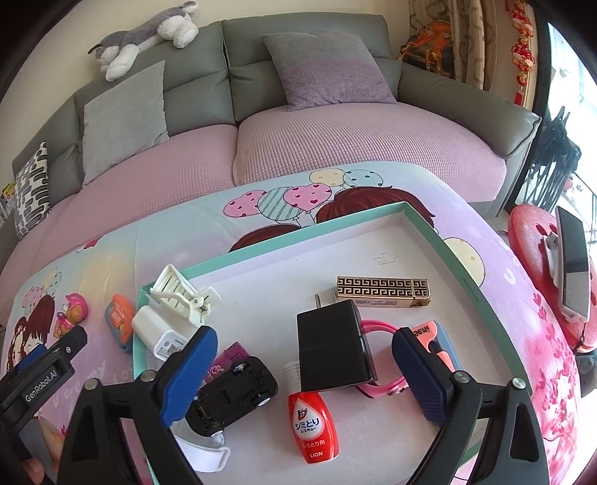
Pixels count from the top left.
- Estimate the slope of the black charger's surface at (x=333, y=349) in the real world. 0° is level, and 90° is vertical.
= 16 deg
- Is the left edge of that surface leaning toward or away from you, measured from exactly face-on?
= away
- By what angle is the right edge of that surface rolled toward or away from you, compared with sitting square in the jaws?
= 22 deg toward
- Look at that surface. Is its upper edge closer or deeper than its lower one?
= deeper
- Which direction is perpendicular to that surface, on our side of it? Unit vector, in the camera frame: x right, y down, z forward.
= (-0.38, -0.60, -0.71)
